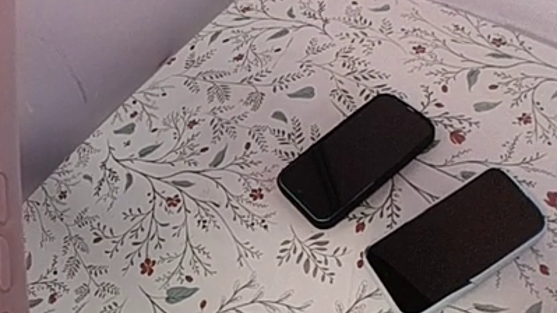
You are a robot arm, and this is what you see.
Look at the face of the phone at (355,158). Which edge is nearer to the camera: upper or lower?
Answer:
lower
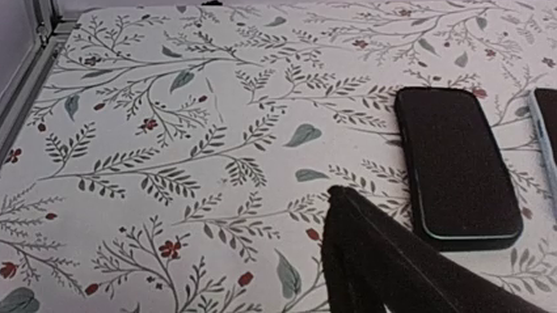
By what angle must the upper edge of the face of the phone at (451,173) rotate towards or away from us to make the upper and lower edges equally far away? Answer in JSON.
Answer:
{"turn": "towards", "degrees": 44}
